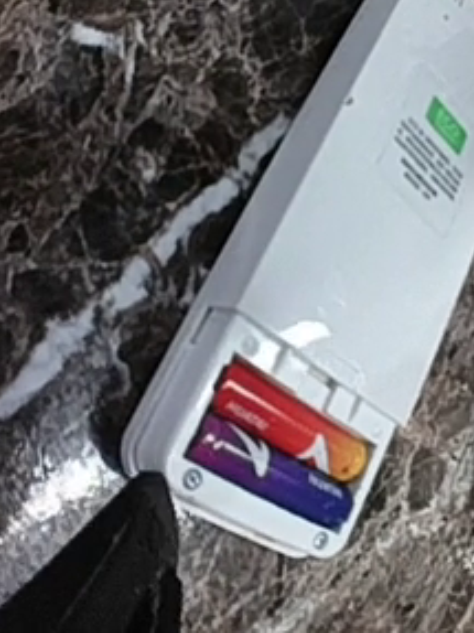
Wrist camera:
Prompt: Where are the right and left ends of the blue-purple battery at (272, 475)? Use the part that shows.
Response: (349, 515) and (196, 433)

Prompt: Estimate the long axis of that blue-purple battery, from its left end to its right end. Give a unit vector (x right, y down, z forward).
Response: [0.67, 0.50, 0.54]

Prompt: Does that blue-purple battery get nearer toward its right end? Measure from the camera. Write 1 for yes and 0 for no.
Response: 0

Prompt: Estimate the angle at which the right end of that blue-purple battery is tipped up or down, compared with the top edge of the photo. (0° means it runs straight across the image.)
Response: down by 28°

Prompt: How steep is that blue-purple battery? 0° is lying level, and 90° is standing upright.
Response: 0°

